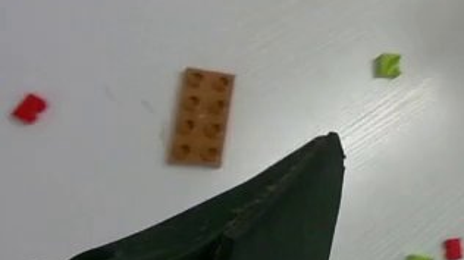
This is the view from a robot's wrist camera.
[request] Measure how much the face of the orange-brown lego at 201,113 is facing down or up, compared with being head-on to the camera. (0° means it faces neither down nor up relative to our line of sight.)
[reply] Up by 11°
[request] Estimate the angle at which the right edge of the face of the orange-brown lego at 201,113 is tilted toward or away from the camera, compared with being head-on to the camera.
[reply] Away from the camera by 6°
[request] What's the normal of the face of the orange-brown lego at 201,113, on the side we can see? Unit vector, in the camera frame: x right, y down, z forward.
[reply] (0.14, -0.16, -0.98)
